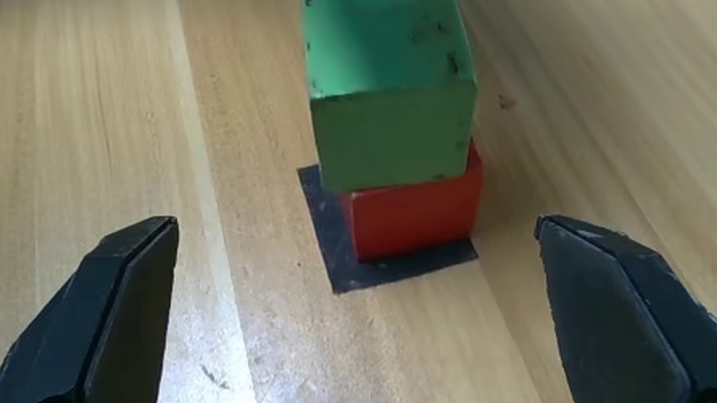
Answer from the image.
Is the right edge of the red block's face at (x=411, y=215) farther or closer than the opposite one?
Farther
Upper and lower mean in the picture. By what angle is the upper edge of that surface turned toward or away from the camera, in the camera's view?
Toward the camera by 55 degrees
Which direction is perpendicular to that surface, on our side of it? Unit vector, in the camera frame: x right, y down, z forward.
[0.21, 0.78, -0.59]
